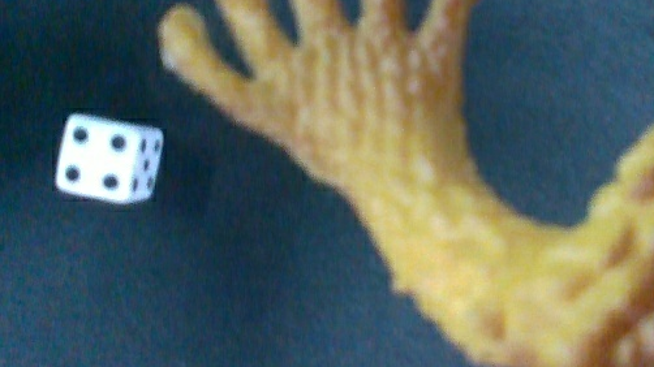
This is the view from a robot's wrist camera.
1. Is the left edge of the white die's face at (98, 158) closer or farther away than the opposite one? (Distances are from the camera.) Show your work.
Normal (right, down, forward): [-0.15, 0.03, -0.99]
Result: Farther away
